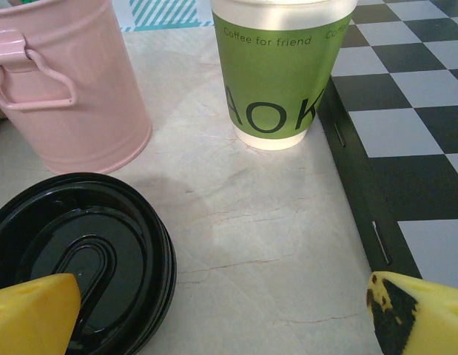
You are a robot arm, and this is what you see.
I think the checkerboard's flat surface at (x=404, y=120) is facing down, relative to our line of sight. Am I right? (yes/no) no
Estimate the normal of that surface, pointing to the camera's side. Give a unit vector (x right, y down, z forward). x=-0.04, y=-0.63, z=-0.77
